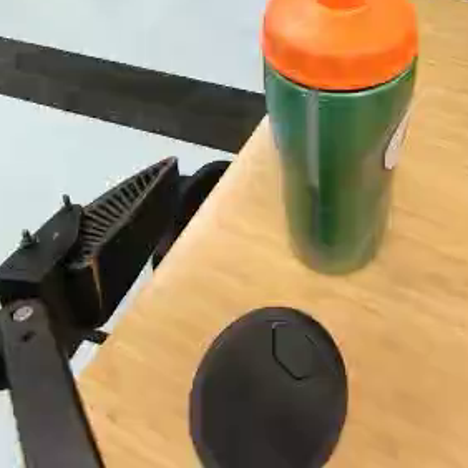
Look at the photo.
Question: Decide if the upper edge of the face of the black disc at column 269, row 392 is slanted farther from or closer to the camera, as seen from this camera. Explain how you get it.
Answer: Normal (right, down, forward): x=-0.17, y=-0.46, z=-0.87
Result: farther

